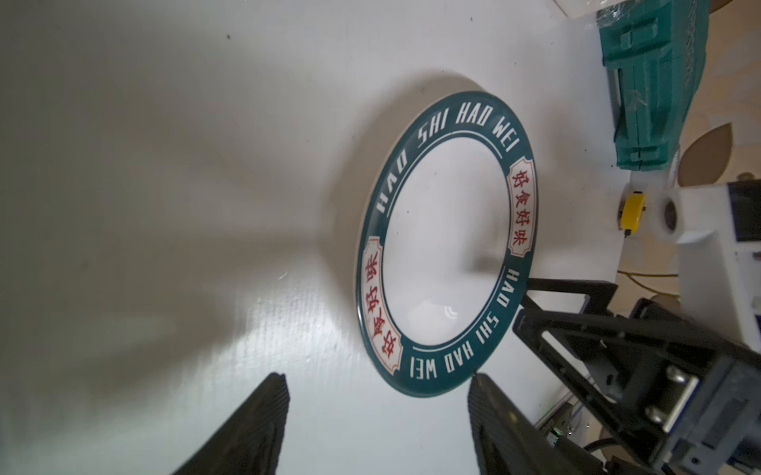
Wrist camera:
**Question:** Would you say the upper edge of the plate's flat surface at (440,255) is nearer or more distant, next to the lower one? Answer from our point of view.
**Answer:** Nearer.

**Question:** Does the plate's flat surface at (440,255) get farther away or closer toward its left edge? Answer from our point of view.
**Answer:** Closer.

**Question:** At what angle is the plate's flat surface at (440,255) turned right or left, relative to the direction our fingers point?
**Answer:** Right by 38°.

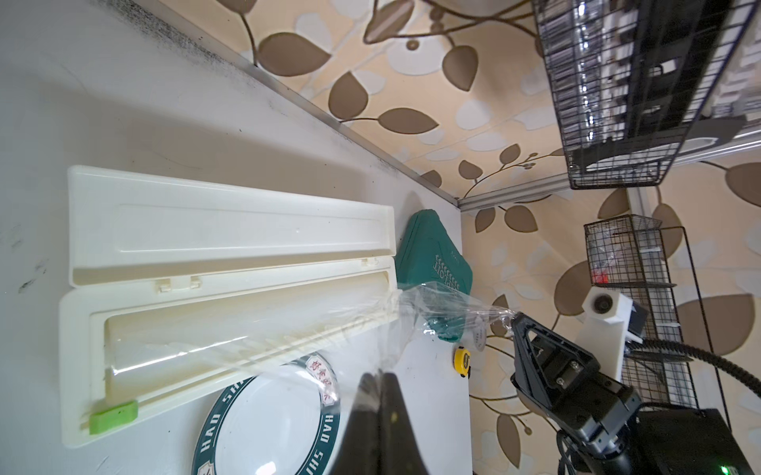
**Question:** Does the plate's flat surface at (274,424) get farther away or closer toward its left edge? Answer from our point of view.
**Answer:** Closer.

